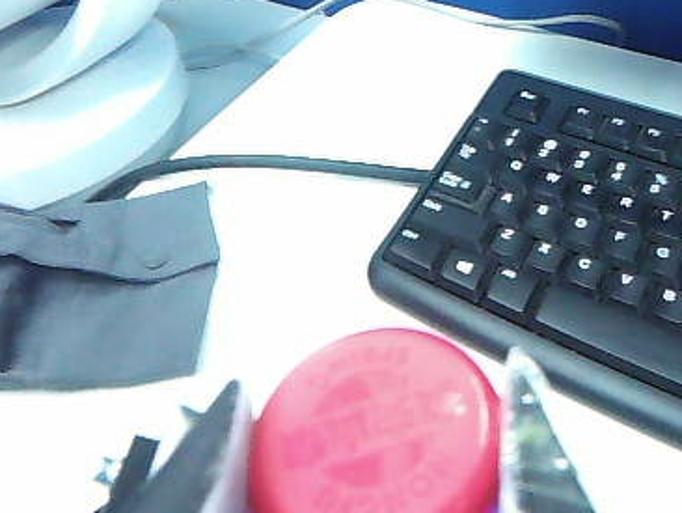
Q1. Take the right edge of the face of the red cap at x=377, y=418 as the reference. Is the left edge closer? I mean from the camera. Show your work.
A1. Normal (right, down, forward): (-0.16, -0.66, -0.73)
Result: No.

